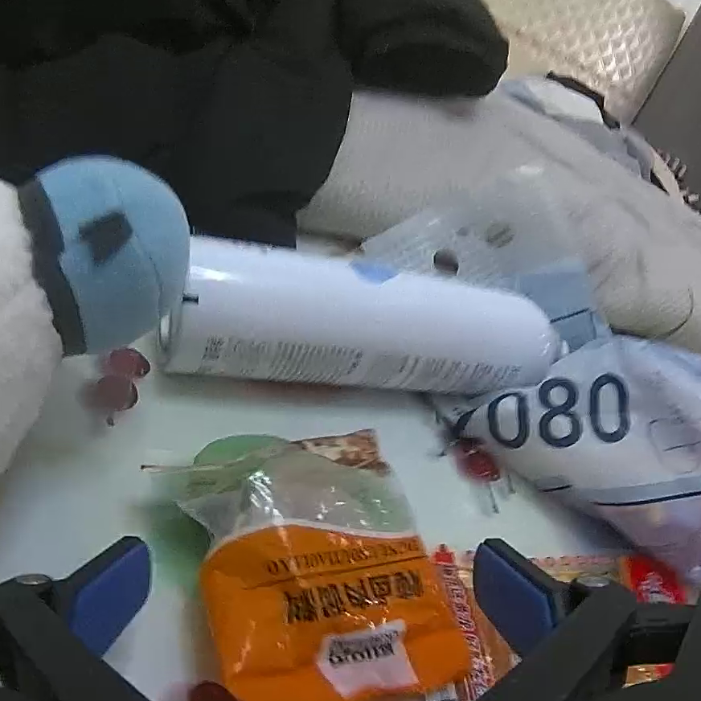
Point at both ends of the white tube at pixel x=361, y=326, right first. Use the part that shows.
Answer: x=559, y=358 and x=162, y=302
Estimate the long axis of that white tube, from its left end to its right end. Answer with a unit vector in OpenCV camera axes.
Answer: x=0.90, y=0.11, z=0.43
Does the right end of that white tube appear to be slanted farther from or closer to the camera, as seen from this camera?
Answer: farther
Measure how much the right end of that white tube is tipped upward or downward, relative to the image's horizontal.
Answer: down by 8 degrees
